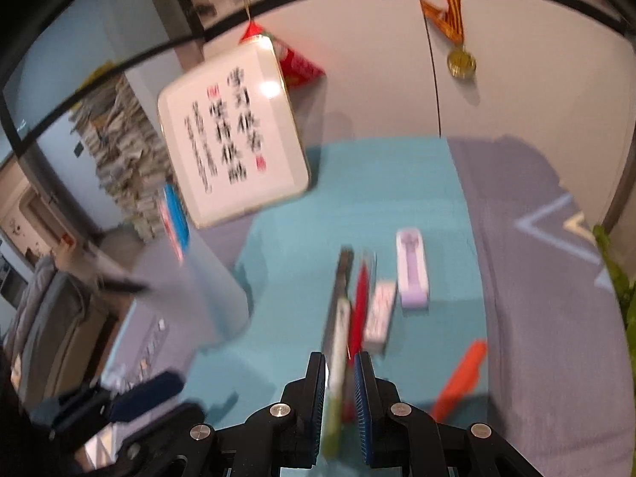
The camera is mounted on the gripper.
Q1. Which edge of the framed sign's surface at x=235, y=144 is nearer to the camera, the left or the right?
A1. The right edge

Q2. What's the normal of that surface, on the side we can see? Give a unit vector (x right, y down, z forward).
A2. (-0.12, 0.32, -0.94)

